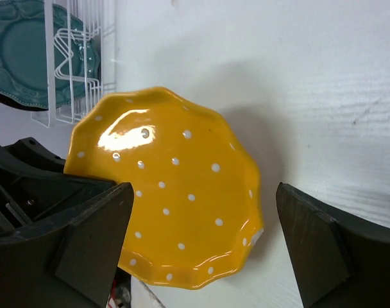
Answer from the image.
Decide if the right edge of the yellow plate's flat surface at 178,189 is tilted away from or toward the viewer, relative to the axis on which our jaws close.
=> Toward.
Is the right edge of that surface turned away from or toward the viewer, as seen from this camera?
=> Toward.
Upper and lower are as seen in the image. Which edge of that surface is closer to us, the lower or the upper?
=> Upper.
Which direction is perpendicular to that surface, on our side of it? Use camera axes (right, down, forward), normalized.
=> x=-0.32, y=0.29, z=-0.90
